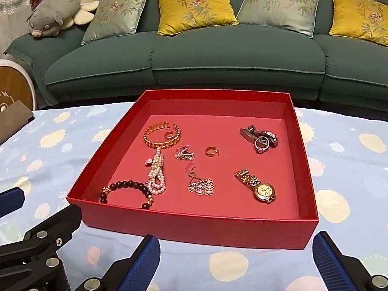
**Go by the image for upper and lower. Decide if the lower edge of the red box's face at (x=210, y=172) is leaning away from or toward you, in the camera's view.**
toward me

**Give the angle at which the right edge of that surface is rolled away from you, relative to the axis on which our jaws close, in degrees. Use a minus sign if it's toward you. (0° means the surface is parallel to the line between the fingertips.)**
0

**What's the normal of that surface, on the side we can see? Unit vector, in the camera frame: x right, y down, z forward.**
[-0.11, -0.79, -0.61]

